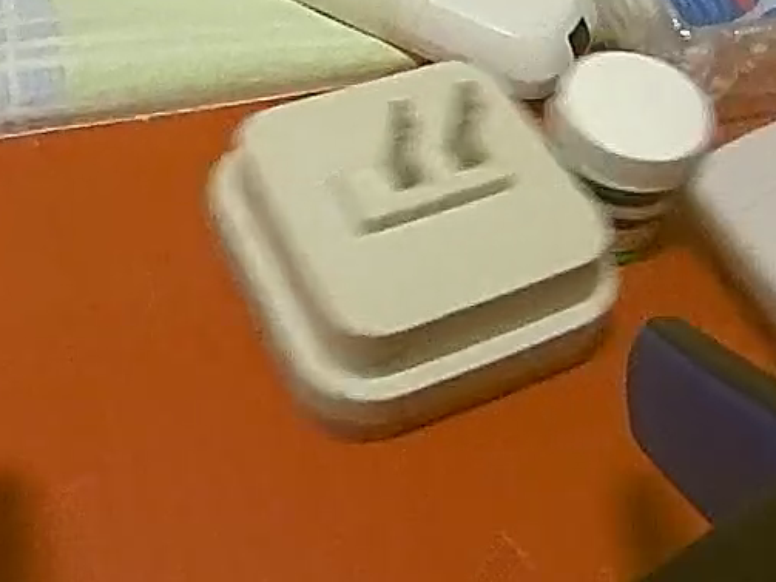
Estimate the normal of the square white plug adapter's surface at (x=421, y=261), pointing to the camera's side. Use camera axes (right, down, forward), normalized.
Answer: (0.13, -0.55, -0.83)
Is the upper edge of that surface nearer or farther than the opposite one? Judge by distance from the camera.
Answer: Farther
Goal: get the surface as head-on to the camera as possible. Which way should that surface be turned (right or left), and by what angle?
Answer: Turn it left by 11°
